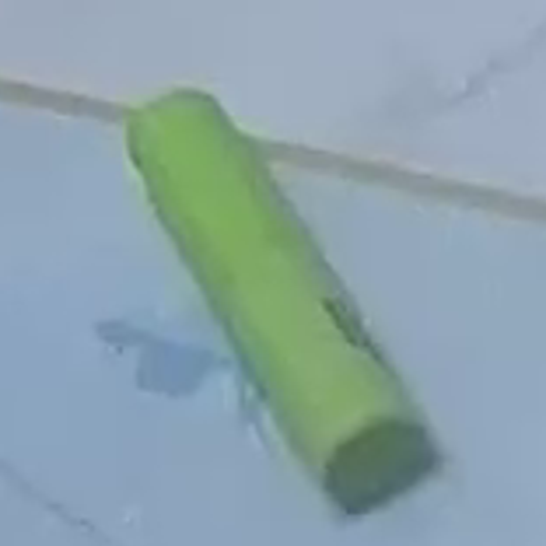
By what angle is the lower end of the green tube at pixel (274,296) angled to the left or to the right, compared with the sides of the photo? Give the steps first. Ends: lower (390,497); upper (160,94)
Result: 30° to the right.
